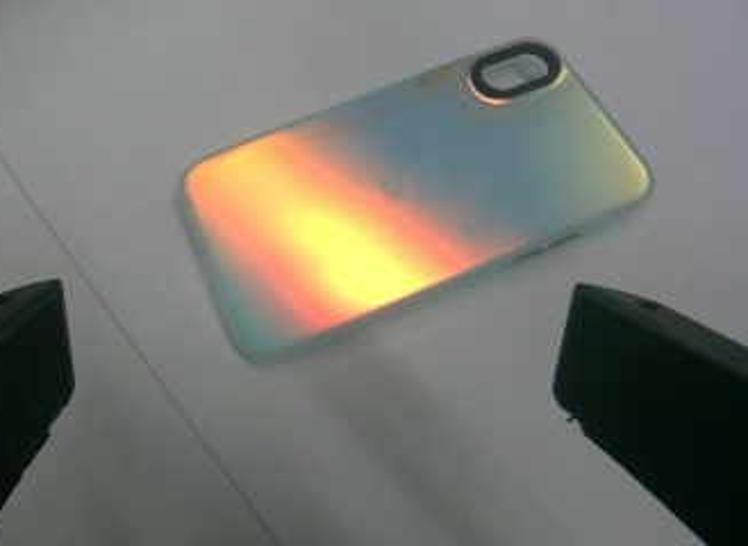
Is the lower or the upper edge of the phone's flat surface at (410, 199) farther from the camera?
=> The upper edge.
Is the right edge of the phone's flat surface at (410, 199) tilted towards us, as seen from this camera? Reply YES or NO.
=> NO
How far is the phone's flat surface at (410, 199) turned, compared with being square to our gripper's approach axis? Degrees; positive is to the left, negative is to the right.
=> 5
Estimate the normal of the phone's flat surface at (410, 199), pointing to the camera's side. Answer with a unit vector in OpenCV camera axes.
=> [0.14, -0.30, -0.94]
